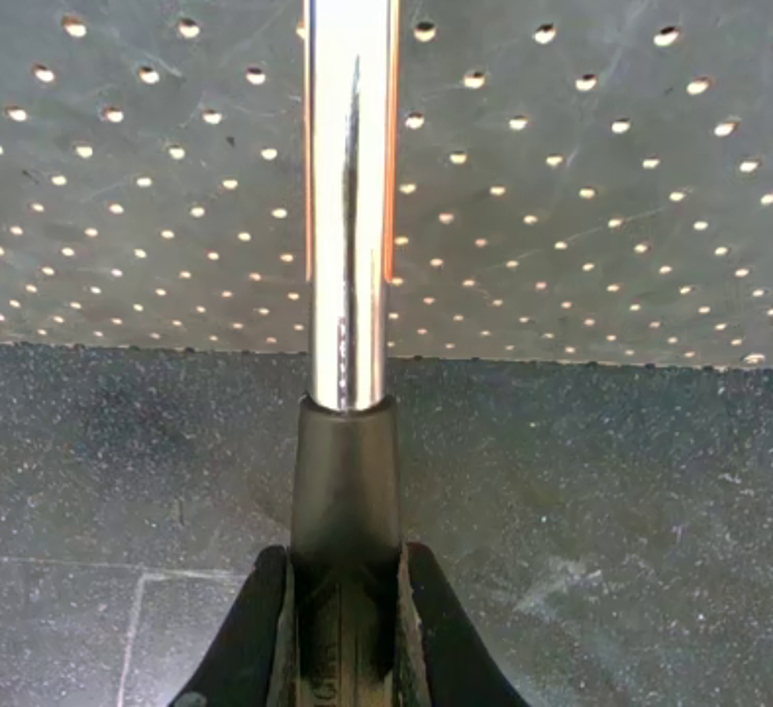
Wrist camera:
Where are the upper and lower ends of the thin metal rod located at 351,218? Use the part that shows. 353,0 and 348,411
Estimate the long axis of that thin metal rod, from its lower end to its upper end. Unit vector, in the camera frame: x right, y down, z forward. [0.03, -0.93, -0.37]
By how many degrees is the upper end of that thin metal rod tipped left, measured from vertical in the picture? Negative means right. -1
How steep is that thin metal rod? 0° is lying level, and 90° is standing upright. 43 degrees
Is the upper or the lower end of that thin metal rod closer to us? upper
